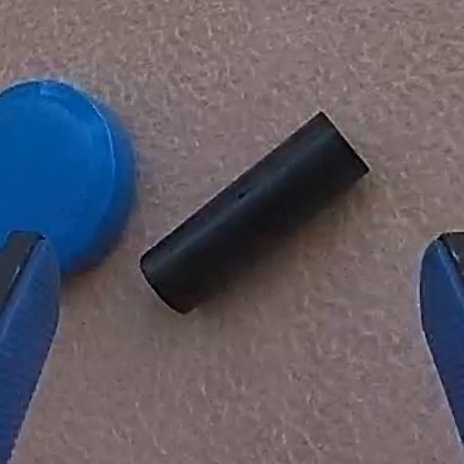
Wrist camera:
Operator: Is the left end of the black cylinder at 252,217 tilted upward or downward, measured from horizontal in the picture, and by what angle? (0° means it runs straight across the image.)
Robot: downward by 37 degrees
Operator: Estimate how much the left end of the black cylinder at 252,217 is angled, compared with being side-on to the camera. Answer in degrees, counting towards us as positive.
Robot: -10
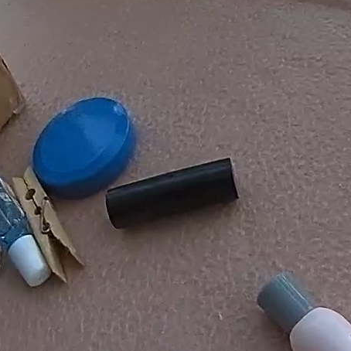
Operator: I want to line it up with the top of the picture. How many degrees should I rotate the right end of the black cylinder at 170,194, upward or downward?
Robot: turn it downward by 18 degrees
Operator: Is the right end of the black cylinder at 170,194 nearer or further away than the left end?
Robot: nearer
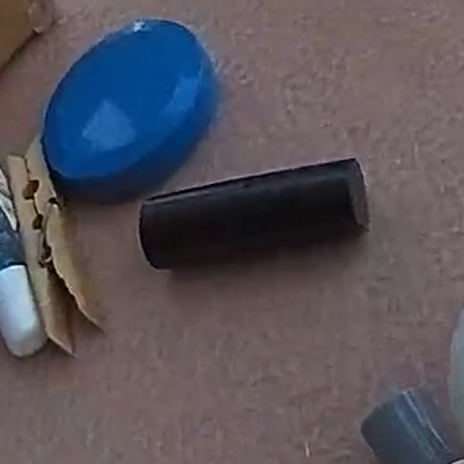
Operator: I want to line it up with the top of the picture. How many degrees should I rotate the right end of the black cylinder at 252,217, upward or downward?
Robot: turn it downward by 11 degrees
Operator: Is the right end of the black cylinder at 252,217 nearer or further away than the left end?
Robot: nearer
